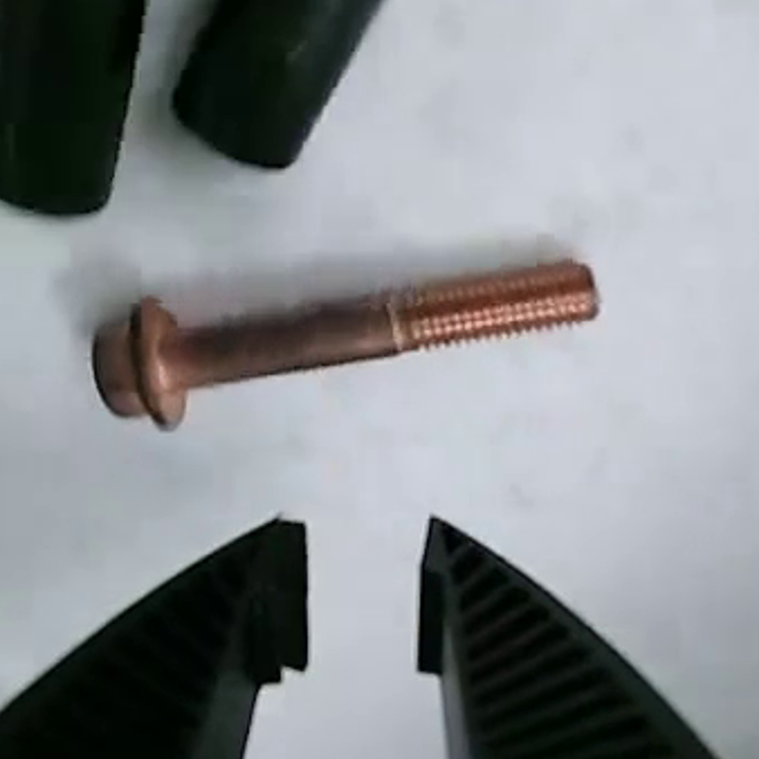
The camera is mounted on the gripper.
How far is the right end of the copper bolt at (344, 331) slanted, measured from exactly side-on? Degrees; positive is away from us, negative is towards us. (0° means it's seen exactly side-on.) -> -9
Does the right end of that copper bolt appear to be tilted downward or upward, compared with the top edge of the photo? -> up
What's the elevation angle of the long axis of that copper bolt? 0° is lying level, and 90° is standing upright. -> 5 degrees
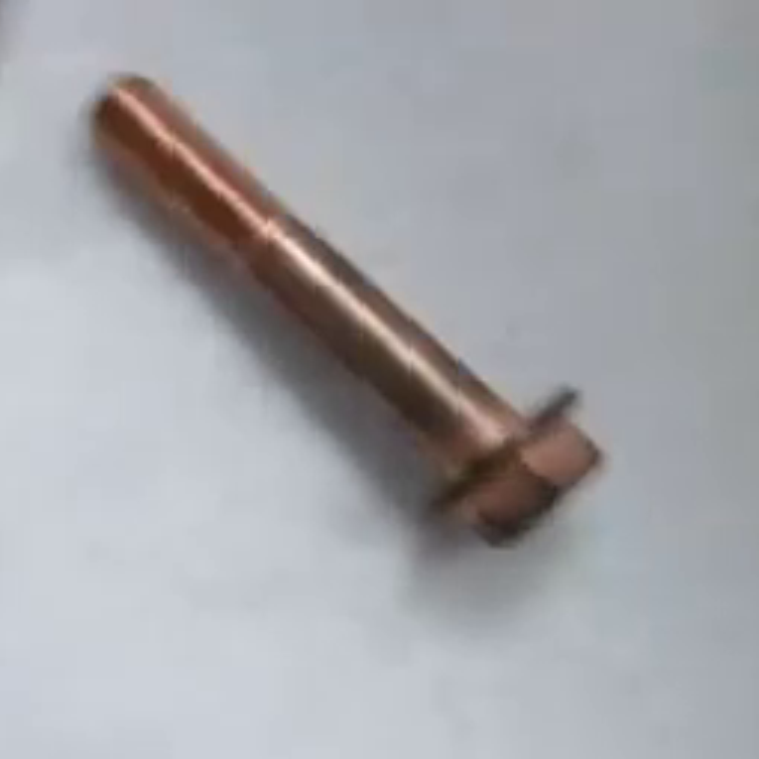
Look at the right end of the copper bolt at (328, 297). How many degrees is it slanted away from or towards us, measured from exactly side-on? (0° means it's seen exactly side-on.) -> towards by 8 degrees
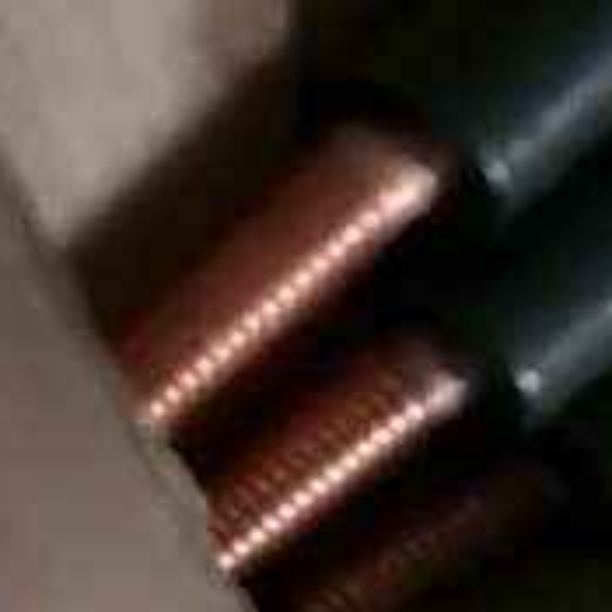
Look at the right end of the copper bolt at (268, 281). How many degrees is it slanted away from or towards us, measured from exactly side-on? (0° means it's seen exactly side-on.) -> away by 4 degrees
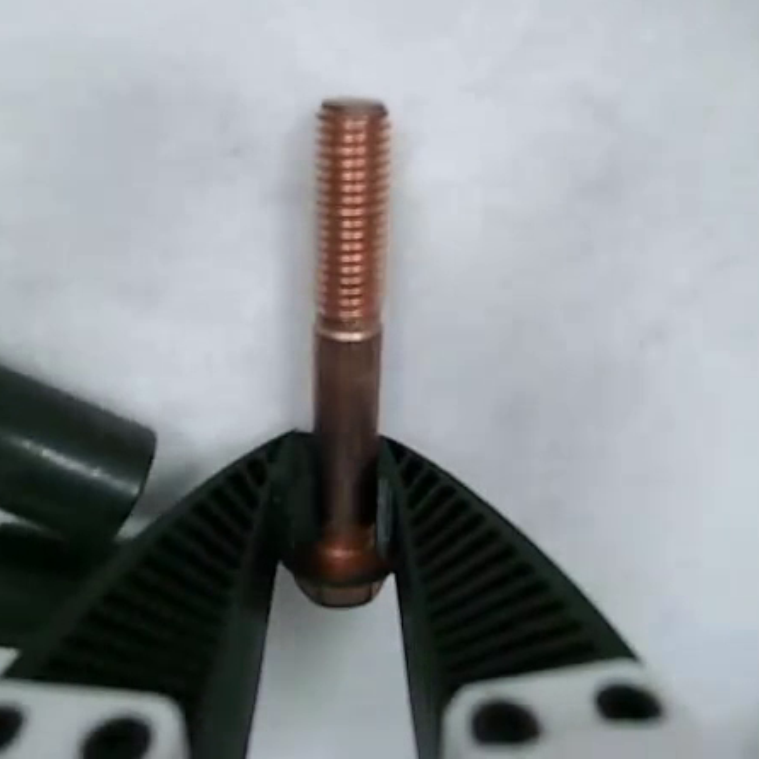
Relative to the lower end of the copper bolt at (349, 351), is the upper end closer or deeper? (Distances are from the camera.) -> closer
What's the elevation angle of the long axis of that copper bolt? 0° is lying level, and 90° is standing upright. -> 5 degrees
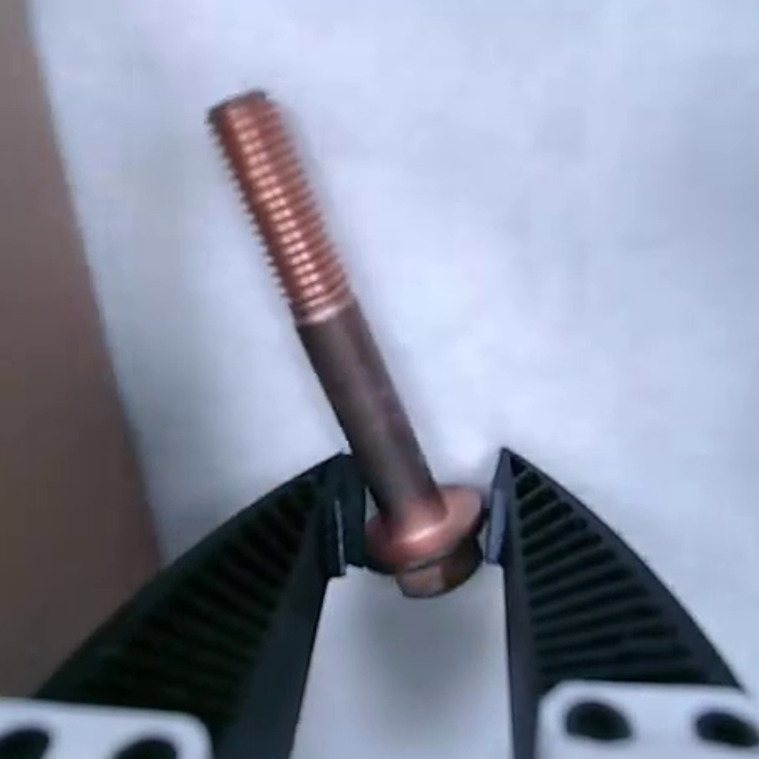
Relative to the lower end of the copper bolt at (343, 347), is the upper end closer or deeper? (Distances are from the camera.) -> closer
